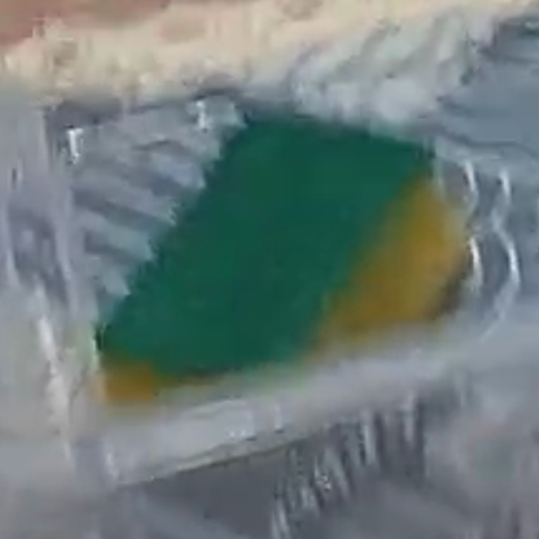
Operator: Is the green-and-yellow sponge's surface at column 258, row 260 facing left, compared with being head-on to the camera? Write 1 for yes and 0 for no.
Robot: 1
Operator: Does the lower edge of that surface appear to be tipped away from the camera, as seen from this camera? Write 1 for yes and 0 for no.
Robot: 0
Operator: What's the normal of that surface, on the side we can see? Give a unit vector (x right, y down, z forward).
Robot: (-0.11, -0.72, -0.69)
